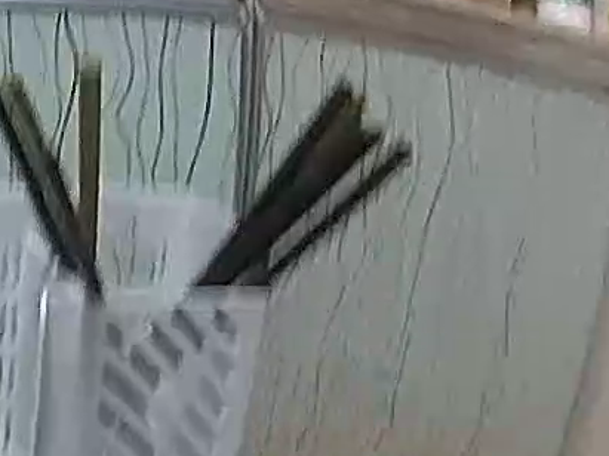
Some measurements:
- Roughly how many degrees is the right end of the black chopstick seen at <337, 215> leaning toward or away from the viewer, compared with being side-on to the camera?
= toward by 13 degrees
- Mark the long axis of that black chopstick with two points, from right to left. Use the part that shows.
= <409, 148> and <264, 282>
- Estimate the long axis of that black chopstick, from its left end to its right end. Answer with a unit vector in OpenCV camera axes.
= x=0.71, y=-0.65, z=-0.26
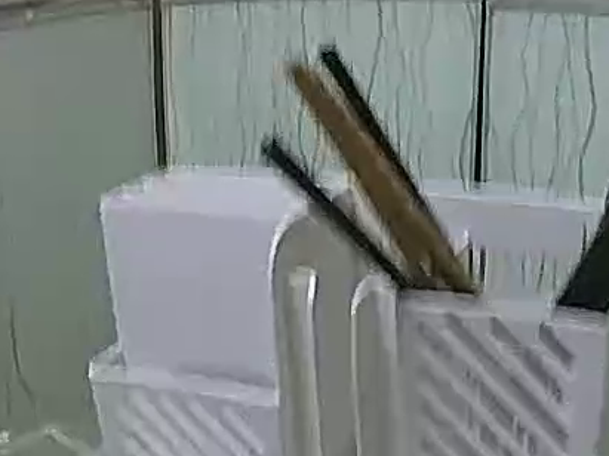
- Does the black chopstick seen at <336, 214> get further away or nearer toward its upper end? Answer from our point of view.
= nearer
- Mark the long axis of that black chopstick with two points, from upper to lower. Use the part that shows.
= <264, 140> and <408, 290>
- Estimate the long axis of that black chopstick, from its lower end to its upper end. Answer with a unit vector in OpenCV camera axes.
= x=-0.64, y=-0.64, z=-0.42
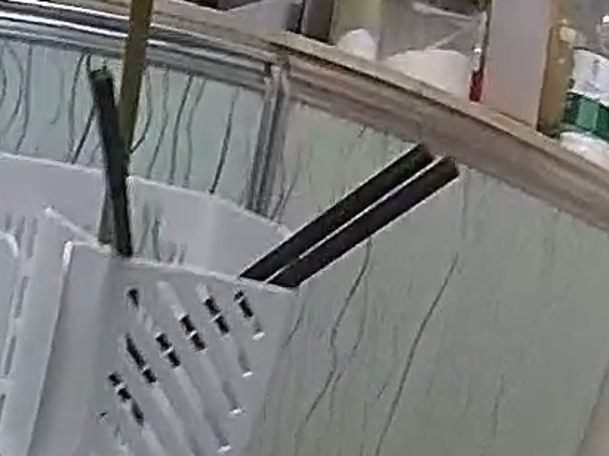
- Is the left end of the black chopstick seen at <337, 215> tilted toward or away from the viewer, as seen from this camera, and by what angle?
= away by 7 degrees
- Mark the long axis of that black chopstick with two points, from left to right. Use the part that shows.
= <244, 281> and <429, 150>
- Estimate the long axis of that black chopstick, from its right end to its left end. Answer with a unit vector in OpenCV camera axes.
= x=-0.80, y=0.59, z=0.16
